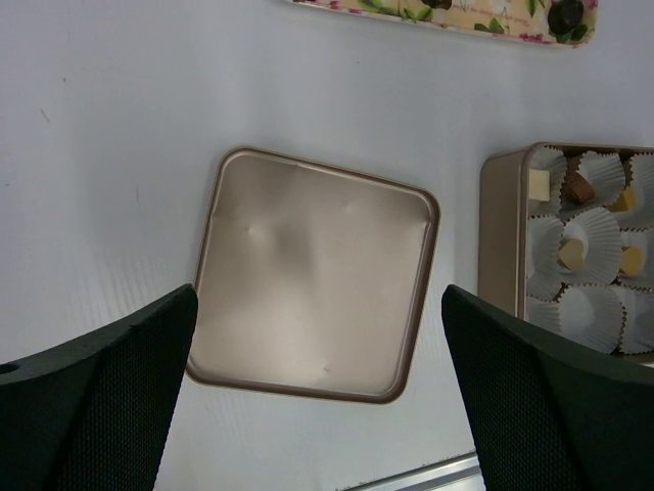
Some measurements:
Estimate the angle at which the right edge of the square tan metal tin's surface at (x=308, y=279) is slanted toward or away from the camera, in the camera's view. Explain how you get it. Normal (right, down, forward): x=0.21, y=0.05, z=-0.98
Result: 10° away from the camera
